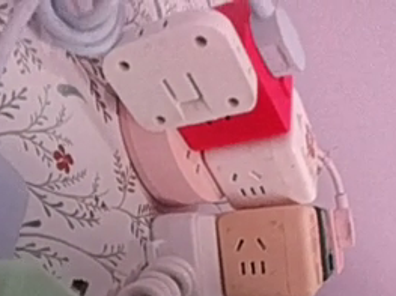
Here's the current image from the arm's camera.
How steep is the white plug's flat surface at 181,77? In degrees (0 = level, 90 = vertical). 89 degrees
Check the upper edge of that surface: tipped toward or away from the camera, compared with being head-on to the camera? toward the camera
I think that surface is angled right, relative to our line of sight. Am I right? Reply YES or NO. NO
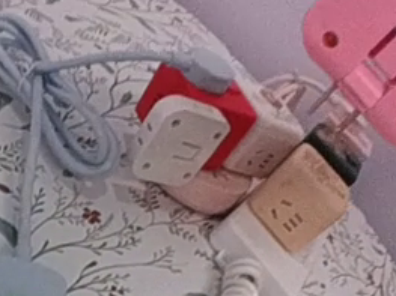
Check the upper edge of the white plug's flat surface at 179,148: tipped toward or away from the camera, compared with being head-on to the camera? toward the camera
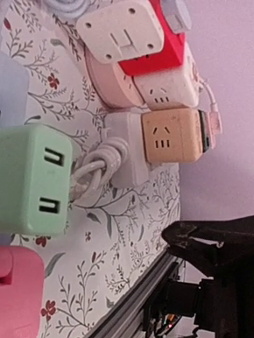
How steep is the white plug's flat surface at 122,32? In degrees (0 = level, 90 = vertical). 90 degrees
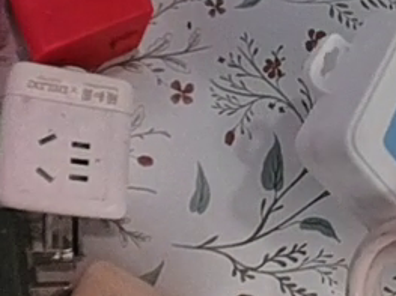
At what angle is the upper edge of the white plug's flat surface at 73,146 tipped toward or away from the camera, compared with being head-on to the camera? away from the camera by 6 degrees
